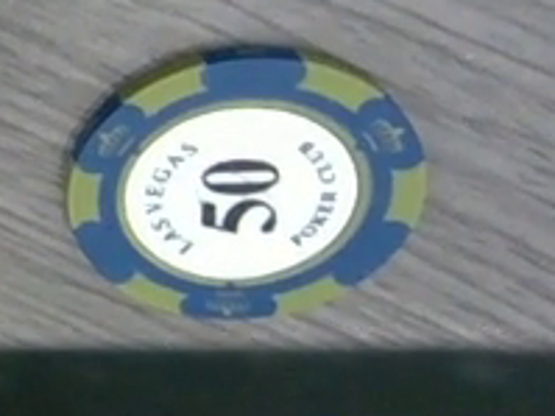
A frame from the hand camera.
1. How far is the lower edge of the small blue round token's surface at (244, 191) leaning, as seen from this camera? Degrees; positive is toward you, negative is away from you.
-34
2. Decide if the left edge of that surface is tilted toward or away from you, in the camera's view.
toward
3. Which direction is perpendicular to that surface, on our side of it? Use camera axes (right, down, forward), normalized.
x=0.25, y=0.55, z=-0.80
